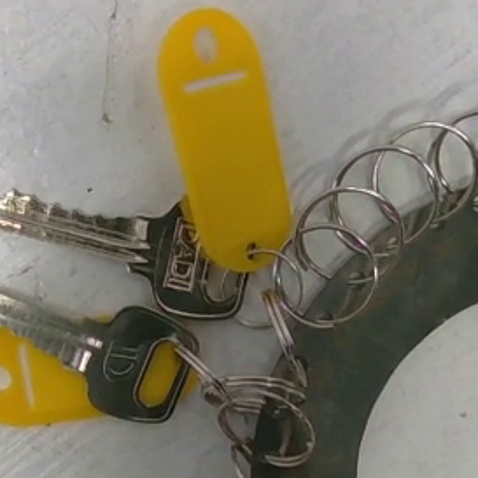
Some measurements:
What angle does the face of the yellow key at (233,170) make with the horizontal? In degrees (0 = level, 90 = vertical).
7°.
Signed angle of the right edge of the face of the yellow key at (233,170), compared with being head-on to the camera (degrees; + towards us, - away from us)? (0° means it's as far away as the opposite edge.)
-19
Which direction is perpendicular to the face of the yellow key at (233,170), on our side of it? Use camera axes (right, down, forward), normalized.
x=0.33, y=0.12, z=-0.94
